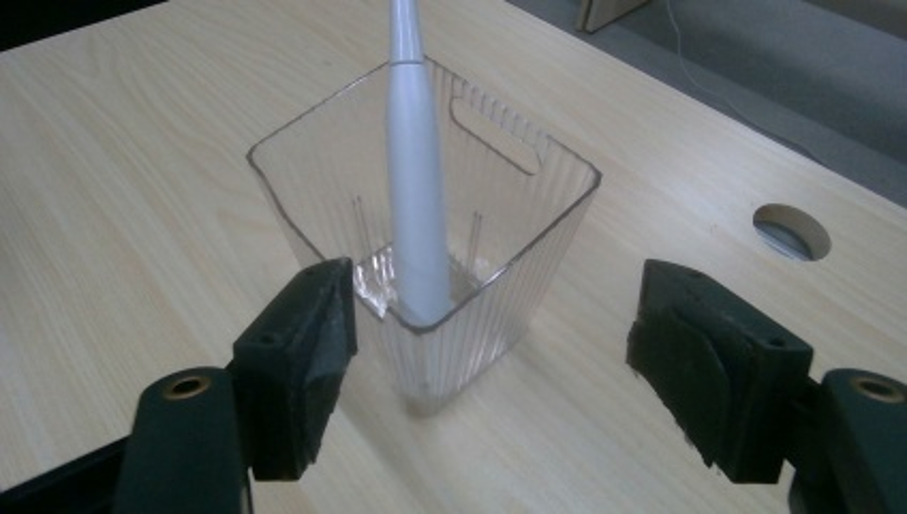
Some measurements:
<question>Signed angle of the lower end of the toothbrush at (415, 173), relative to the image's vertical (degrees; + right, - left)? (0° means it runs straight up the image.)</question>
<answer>5</answer>
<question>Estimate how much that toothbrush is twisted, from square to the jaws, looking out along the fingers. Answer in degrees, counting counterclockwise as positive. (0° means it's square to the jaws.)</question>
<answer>5</answer>
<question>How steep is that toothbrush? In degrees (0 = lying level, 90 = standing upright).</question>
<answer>41°</answer>
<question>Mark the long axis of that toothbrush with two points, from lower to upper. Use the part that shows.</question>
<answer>(428, 327) and (401, 0)</answer>
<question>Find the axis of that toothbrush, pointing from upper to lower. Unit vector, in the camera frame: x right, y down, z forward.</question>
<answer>[0.08, 0.99, 0.11]</answer>
